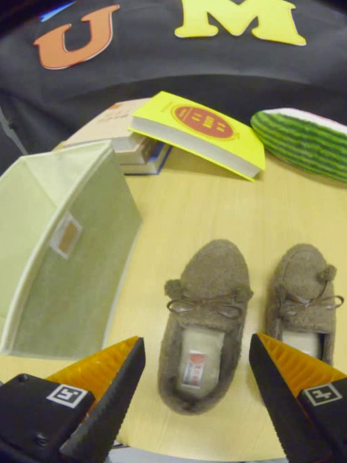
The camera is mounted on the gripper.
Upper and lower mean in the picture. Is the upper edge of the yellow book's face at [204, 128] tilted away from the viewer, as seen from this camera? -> Yep.
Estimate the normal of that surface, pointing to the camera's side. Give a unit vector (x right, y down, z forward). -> (0.32, -0.44, -0.84)
